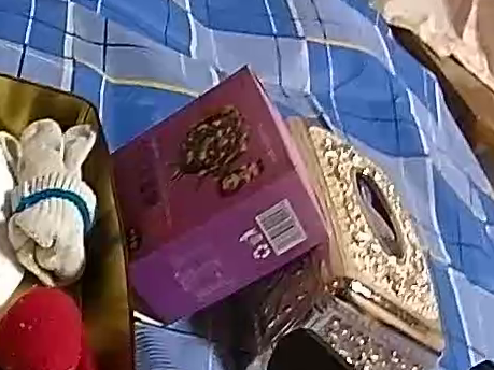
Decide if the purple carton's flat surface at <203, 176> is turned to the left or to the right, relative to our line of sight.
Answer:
Left
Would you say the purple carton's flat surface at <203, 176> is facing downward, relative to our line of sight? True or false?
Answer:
False
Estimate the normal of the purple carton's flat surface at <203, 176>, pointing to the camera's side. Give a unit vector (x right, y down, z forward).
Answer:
(-0.42, -0.60, -0.68)
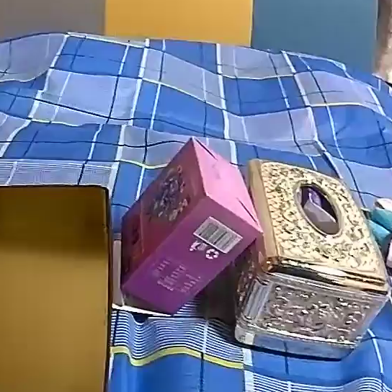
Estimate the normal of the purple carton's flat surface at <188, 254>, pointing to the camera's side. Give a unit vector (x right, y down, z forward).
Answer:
(0.08, 0.52, -0.85)
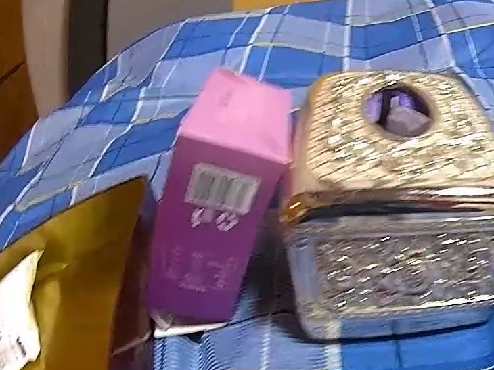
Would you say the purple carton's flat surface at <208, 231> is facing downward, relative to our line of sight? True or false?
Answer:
True
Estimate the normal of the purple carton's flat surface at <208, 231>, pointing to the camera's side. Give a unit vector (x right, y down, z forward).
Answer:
(-0.08, 0.51, -0.85)
